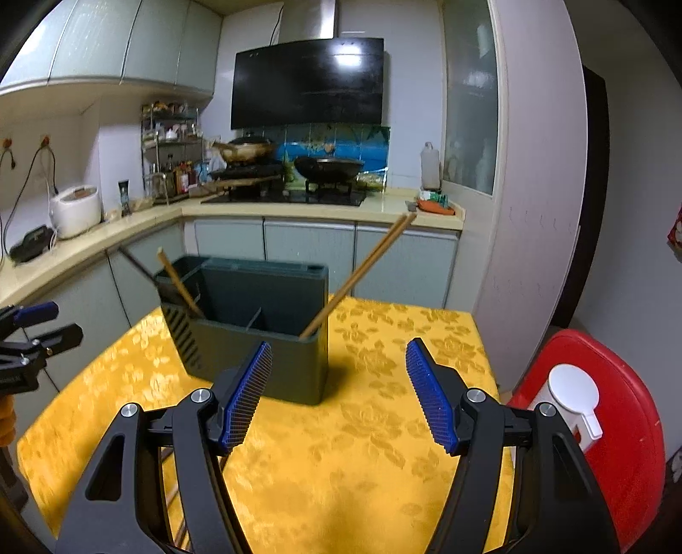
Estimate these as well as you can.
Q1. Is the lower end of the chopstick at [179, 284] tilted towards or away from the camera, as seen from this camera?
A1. Away

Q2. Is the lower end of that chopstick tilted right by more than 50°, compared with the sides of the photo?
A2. Nope

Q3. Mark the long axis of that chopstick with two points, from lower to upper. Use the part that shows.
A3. [202, 319] and [157, 248]

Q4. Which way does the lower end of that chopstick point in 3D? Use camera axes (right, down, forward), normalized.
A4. [0.12, 0.74, 0.66]

